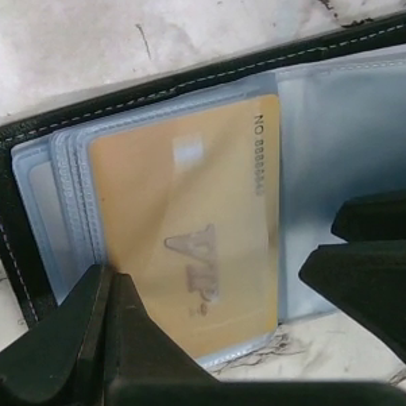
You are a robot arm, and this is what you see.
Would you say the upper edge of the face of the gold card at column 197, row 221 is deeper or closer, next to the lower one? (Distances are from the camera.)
closer
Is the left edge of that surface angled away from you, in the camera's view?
nope
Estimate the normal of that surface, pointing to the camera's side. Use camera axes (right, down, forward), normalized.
(0.42, 0.40, -0.82)
